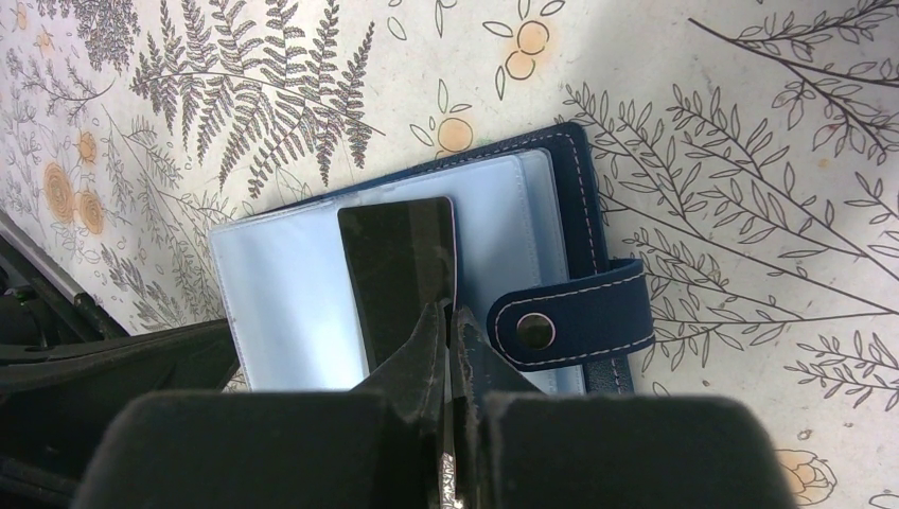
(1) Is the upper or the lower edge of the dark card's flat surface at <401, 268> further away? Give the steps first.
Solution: Normal (right, down, forward): [-0.53, 0.19, -0.83]
Result: lower
